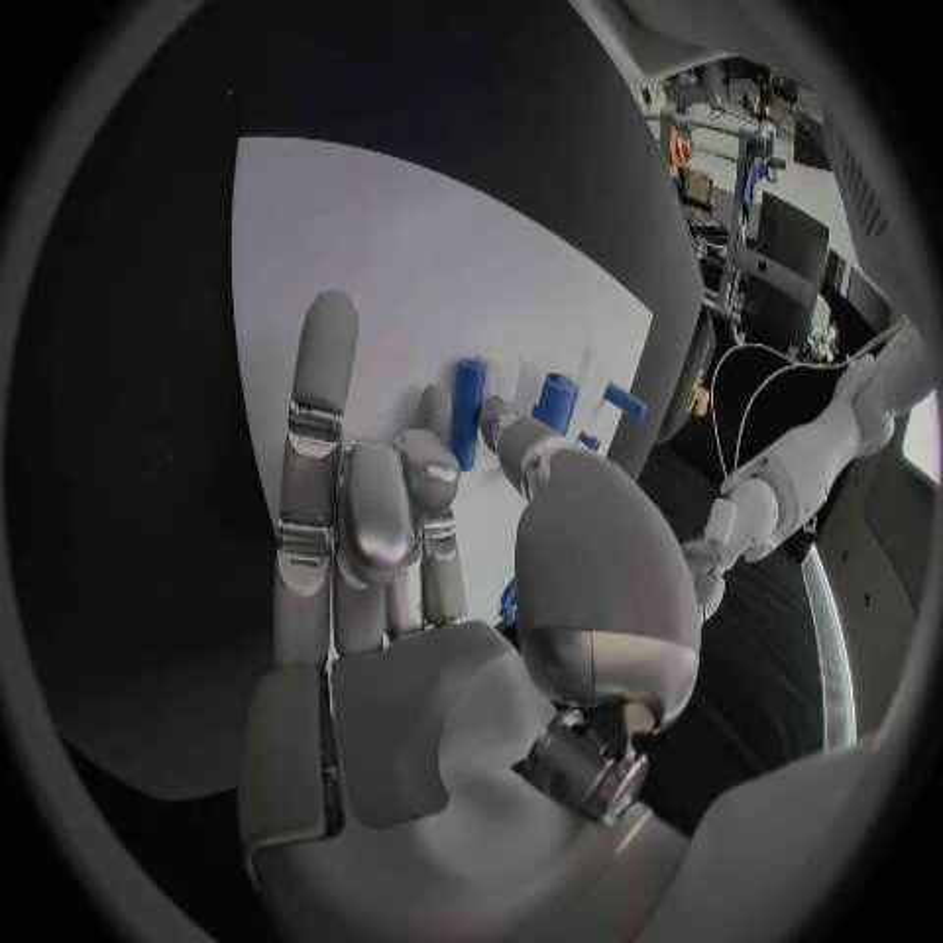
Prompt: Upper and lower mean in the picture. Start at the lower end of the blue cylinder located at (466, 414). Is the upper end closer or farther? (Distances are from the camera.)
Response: Closer.

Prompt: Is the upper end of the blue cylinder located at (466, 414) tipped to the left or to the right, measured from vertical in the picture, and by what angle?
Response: Right by 5 deg.

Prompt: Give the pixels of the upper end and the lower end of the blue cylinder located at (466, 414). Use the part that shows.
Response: (471, 358) and (461, 470)

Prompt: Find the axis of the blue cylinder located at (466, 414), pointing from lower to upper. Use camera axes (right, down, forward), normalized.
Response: x=0.12, y=-0.84, z=-0.53

